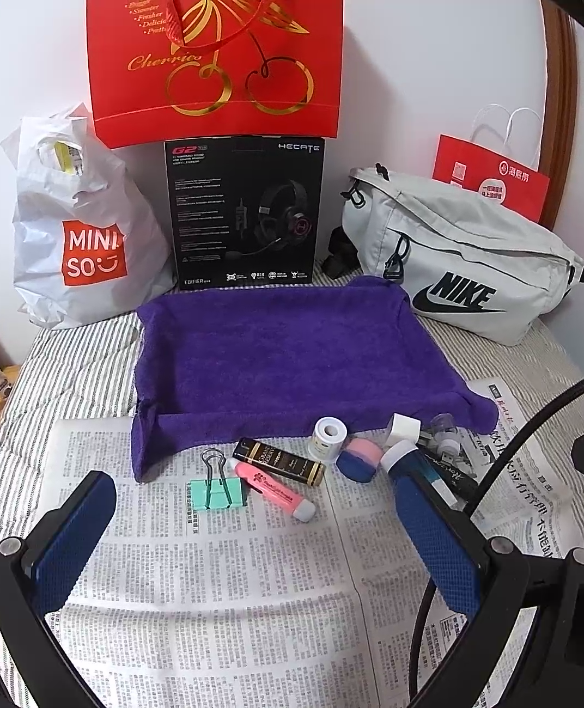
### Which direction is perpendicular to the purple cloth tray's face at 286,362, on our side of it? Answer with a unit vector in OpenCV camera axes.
[0.08, -0.74, -0.67]

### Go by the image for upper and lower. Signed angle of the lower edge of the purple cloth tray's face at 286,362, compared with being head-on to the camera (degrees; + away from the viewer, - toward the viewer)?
-46

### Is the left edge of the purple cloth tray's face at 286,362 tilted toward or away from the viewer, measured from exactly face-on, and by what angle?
toward the viewer by 5 degrees

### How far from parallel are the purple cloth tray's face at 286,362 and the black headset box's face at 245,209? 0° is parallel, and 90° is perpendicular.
90 degrees

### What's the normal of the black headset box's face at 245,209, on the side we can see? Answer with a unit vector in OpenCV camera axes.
[0.20, 0.67, -0.72]

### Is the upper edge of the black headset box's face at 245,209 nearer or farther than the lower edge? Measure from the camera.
nearer

